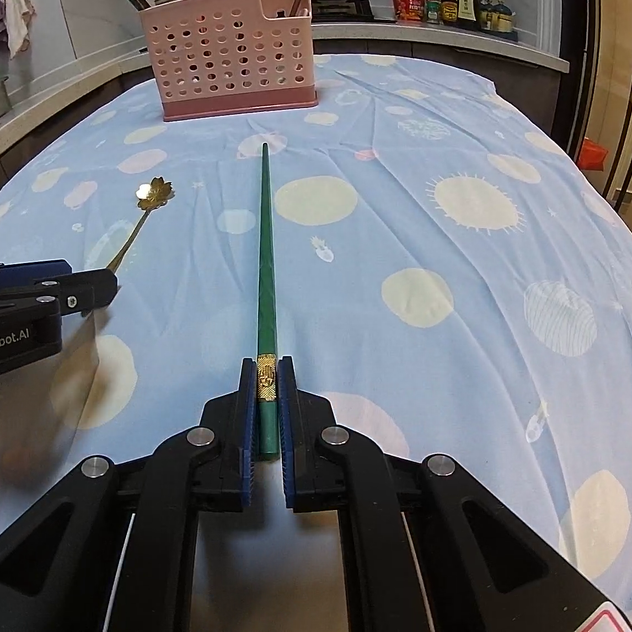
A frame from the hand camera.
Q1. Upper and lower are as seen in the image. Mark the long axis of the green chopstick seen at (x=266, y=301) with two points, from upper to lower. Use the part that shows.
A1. (x=265, y=143) and (x=267, y=459)

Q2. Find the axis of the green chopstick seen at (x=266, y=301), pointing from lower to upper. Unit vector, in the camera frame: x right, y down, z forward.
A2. x=-0.10, y=-0.76, z=0.64

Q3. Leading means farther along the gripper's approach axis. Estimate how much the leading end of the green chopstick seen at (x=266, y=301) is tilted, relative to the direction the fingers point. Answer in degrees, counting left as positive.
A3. 1

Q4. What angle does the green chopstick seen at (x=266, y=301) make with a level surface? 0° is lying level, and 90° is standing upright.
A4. 3 deg.

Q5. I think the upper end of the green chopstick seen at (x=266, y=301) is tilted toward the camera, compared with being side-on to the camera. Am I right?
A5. No.

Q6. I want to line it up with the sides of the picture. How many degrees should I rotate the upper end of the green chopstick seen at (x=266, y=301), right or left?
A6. 0 deg.

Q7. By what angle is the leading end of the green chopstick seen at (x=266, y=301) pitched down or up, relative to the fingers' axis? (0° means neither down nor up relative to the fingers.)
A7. Up by 30 deg.

